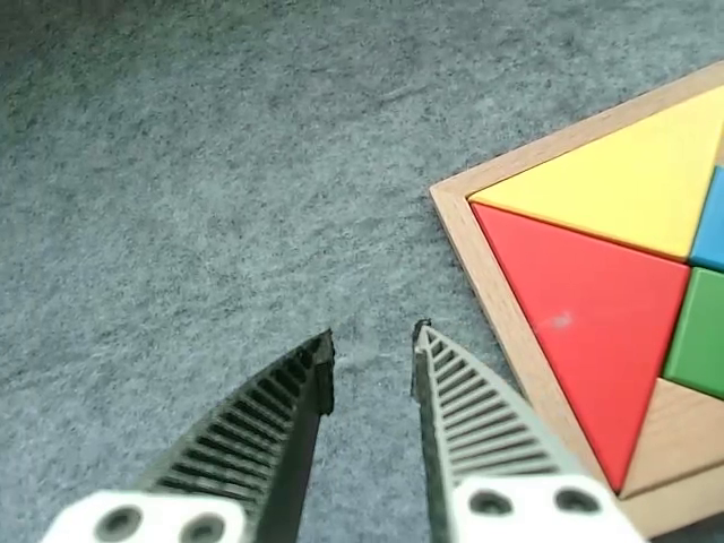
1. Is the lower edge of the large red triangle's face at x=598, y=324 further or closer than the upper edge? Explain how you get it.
Normal (right, down, forward): [-0.26, -0.35, -0.90]
Result: Closer
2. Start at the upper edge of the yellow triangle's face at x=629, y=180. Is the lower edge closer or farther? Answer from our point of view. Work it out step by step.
Normal (right, down, forward): [-0.25, -0.38, -0.89]
Result: Closer
